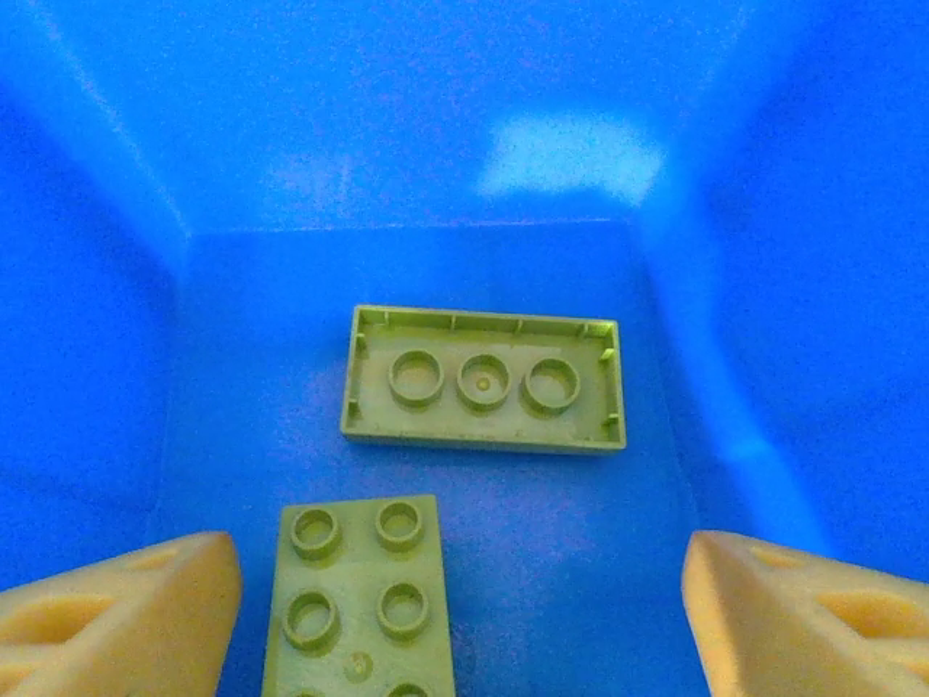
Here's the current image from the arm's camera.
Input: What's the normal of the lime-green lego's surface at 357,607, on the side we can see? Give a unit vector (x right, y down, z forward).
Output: x=0.04, y=-0.56, z=-0.83
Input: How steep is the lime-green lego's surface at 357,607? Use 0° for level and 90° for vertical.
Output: 12°
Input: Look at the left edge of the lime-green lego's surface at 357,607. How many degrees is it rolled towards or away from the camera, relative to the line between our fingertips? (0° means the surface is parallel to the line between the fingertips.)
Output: towards the camera by 2°
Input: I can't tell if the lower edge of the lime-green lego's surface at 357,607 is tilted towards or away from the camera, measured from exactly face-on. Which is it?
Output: towards the camera
